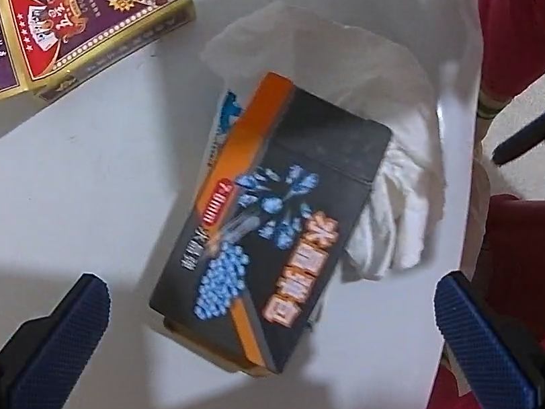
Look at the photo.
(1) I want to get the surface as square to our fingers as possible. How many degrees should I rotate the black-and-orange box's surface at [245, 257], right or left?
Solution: Turn it right by 4 deg.
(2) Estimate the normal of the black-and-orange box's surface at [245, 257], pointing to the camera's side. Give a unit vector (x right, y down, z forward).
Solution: x=-0.04, y=-0.03, z=-1.00
